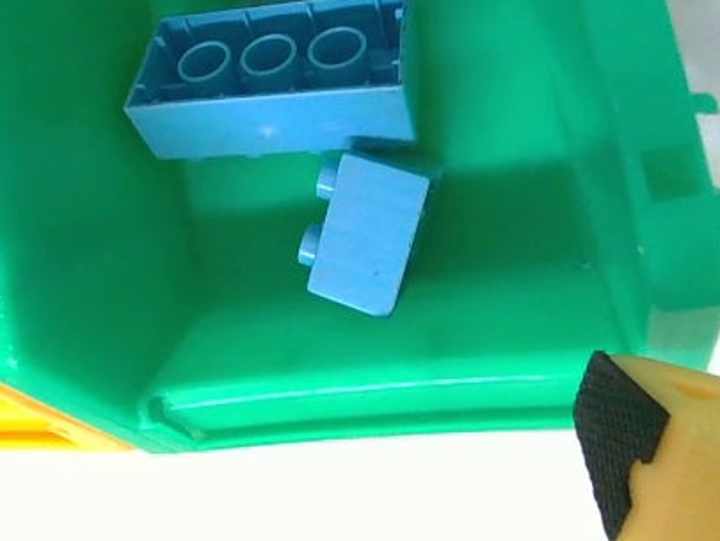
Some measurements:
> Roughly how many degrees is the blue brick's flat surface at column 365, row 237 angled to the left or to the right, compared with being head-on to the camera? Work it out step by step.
Normal (right, down, forward): (-0.21, 0.25, -0.94)
Result: To the left by 12°
